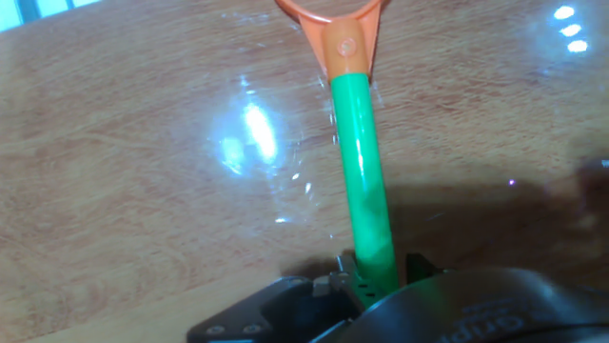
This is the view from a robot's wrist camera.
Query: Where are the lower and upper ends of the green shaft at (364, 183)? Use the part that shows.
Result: (383, 294) and (347, 74)
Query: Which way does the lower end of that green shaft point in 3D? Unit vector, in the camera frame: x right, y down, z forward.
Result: (0.15, 0.98, -0.11)
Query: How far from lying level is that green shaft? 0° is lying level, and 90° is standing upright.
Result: 7°
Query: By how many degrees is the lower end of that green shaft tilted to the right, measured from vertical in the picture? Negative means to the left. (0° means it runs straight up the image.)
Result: 9
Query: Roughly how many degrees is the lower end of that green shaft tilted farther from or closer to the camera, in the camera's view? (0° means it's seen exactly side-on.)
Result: 4° closer
